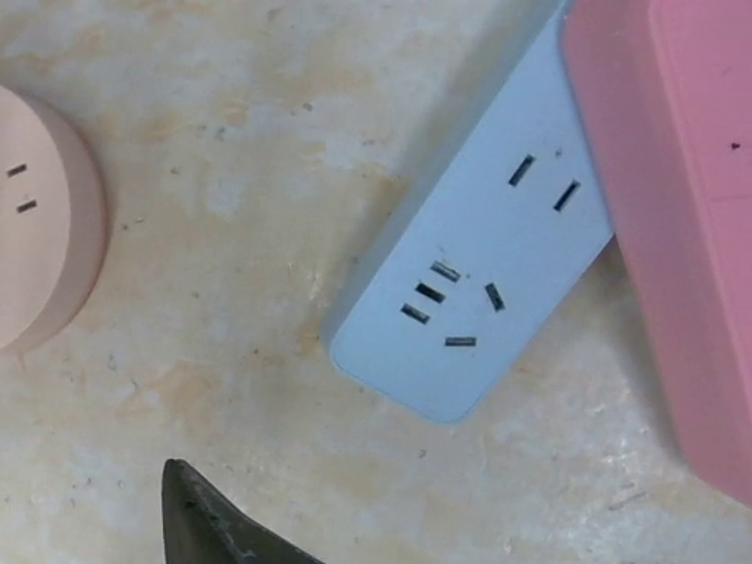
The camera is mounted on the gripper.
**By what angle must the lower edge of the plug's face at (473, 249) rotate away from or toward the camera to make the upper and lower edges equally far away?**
turn it toward the camera by 7°

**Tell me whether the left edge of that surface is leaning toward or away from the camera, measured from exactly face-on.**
toward

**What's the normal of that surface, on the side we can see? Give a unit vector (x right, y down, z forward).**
x=0.18, y=0.14, z=-0.97

